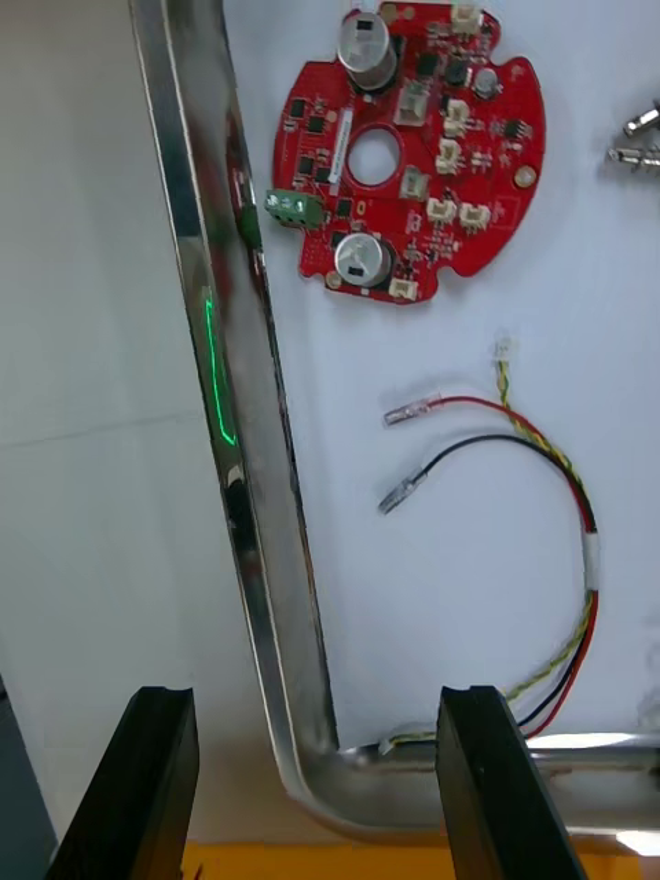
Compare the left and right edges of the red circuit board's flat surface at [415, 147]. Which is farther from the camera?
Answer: the left edge
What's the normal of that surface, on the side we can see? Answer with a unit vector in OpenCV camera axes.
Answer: (-0.33, 0.20, -0.92)
